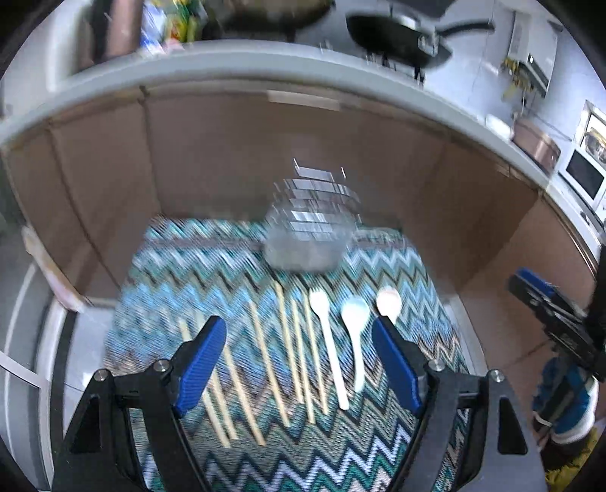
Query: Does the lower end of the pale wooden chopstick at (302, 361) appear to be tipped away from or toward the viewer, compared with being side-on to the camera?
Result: toward
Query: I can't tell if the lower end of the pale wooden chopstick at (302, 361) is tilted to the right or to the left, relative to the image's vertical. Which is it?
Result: right
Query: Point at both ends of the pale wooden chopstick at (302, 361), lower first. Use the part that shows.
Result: (312, 423) and (293, 297)
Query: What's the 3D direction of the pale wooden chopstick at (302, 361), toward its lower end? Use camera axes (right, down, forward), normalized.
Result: [0.15, 0.73, -0.66]
